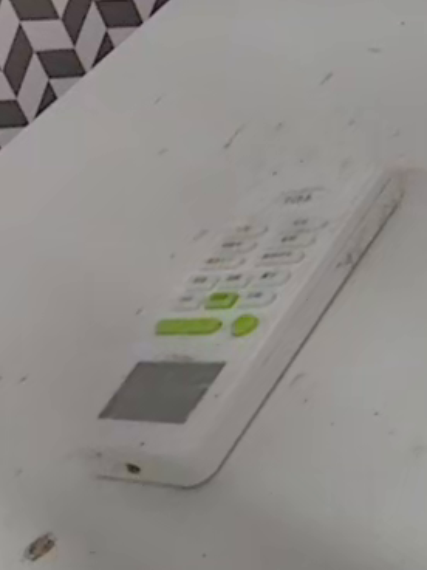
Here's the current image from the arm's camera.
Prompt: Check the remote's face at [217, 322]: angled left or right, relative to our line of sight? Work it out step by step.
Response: Normal (right, down, forward): [-0.40, -0.77, -0.49]
Result: left

